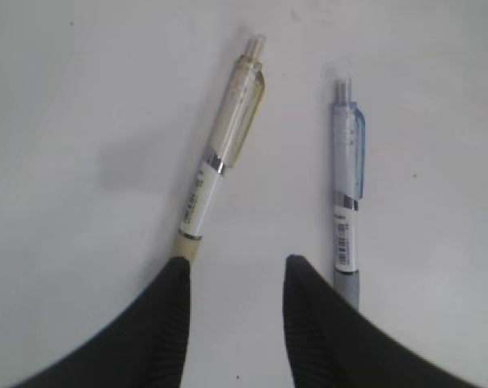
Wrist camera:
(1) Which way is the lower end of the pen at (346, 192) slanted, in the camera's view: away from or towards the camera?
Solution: away
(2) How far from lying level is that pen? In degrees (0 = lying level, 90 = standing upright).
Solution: 1 deg
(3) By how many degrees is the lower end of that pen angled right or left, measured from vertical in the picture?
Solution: left by 1 deg
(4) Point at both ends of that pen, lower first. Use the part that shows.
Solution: (344, 307) and (350, 78)
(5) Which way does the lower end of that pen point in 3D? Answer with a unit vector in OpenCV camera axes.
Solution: (0.02, 0.97, 0.22)
